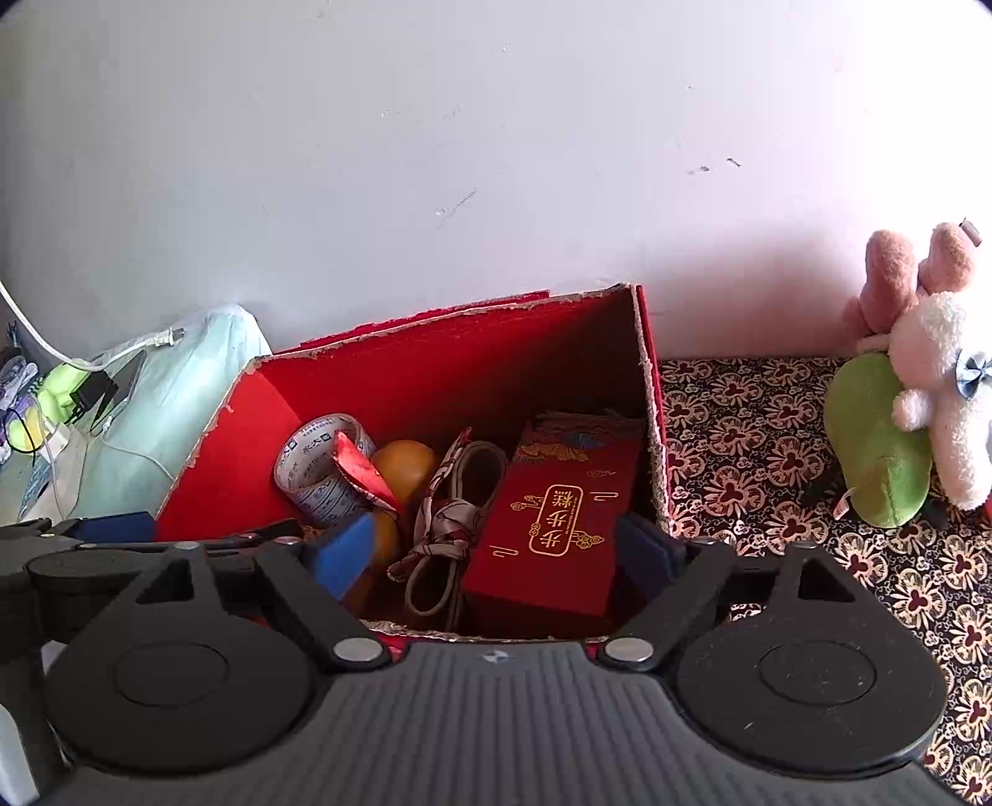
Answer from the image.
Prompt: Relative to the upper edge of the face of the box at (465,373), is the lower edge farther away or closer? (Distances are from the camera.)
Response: farther away

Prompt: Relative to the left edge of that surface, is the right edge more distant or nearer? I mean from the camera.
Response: nearer

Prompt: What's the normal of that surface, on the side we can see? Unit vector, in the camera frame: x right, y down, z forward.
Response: x=-0.16, y=0.69, z=-0.71

